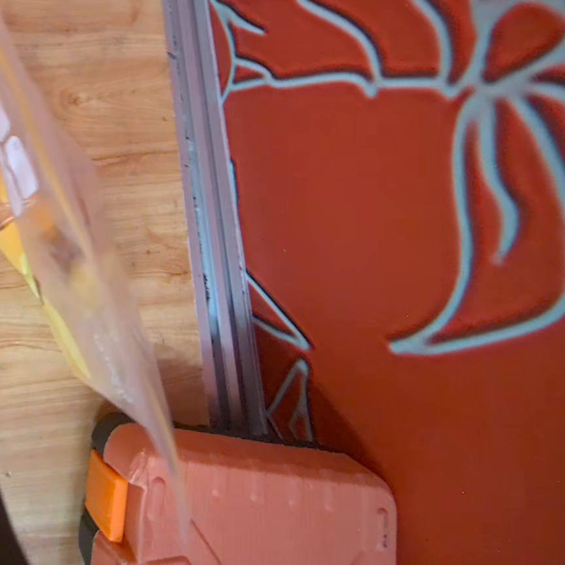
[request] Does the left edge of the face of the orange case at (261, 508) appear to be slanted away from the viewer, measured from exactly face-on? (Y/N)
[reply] N
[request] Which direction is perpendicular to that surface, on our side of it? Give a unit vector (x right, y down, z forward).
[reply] (0.70, 0.06, -0.72)
